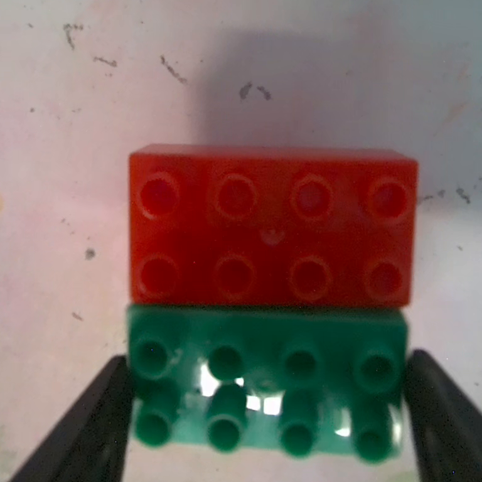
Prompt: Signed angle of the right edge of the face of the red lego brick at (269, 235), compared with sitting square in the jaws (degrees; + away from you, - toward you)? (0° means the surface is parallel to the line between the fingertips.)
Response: -1

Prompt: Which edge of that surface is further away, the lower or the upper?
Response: the lower edge

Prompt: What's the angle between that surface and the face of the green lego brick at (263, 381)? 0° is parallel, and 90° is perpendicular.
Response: 1°

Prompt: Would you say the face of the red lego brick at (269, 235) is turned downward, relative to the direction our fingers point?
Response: no

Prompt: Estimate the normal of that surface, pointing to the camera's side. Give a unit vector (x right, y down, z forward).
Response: [-0.05, 0.35, -0.94]

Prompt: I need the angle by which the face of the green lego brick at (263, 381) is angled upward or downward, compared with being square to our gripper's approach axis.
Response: upward by 19°

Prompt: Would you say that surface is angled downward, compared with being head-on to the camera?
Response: yes

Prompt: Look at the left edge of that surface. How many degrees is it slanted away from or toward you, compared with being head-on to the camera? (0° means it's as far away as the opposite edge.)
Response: away from me by 1°

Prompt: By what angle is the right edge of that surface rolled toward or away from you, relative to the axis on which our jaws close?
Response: toward me by 1°

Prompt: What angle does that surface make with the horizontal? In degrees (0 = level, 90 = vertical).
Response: 2°

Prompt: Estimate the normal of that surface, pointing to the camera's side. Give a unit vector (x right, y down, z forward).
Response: [-0.07, 0.37, -0.93]

